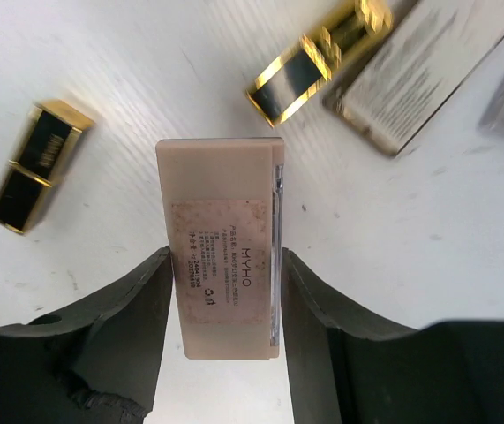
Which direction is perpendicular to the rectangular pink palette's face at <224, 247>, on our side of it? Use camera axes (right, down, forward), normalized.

(0.01, 0.39, -0.92)

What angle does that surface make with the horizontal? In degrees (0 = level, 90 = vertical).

1 degree.

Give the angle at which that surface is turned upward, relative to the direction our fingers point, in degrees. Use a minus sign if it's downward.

27

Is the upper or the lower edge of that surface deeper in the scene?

Lower.

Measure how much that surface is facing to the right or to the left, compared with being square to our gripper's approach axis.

1 degree left.

